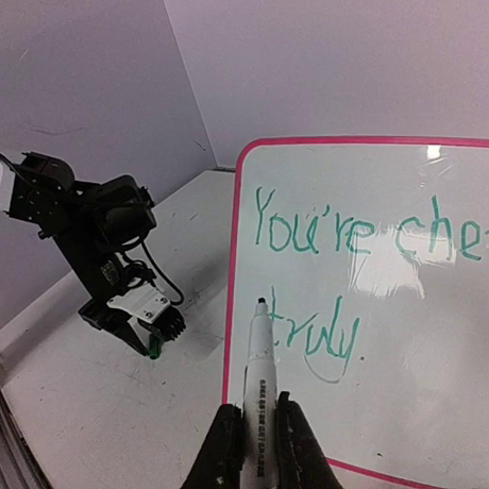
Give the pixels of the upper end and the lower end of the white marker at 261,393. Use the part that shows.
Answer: 261,298 and 260,488
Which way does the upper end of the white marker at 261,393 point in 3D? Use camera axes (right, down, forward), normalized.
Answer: (0.05, -0.42, 0.91)
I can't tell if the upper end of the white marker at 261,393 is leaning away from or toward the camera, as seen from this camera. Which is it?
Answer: Away.
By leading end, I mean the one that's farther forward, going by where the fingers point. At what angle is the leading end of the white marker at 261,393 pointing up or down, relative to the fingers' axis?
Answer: 4 deg down.
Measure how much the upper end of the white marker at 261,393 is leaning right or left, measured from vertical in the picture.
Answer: 1 deg right.
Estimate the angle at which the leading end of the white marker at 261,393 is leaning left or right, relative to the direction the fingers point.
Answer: 1 deg right.
